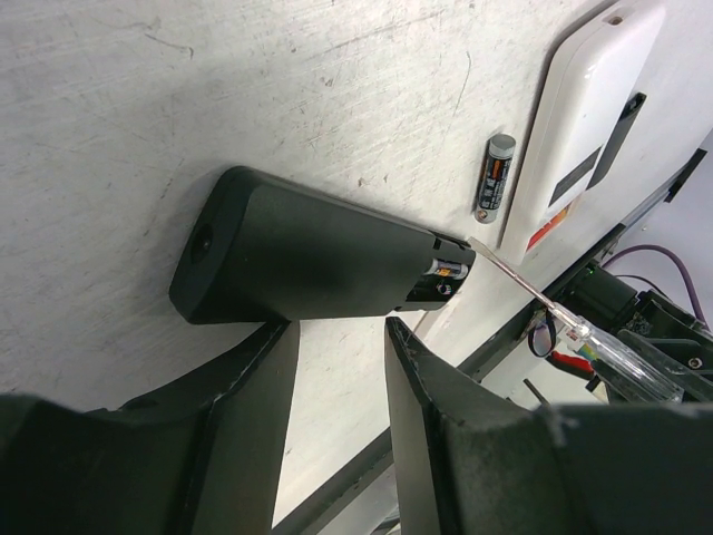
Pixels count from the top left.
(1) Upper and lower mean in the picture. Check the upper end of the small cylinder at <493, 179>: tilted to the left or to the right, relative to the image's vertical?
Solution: Right.
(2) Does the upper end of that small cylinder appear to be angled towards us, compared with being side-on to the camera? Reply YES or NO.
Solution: YES
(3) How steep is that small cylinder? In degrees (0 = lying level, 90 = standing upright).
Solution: 0°.
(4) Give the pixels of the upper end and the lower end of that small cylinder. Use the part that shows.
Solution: <504, 134> and <482, 222>
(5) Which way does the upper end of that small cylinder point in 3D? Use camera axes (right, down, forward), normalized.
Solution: x=-0.06, y=-0.60, z=-0.80
